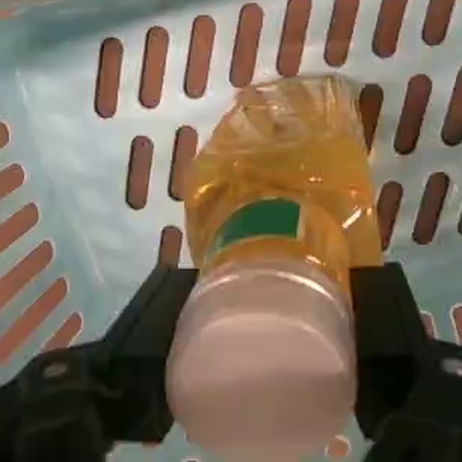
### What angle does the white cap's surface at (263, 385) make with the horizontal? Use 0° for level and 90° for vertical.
2 degrees

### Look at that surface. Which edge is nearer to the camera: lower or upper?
upper

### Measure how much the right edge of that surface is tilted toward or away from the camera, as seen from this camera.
7 degrees toward

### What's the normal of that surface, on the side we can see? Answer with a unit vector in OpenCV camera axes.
x=-0.16, y=0.44, z=-0.89

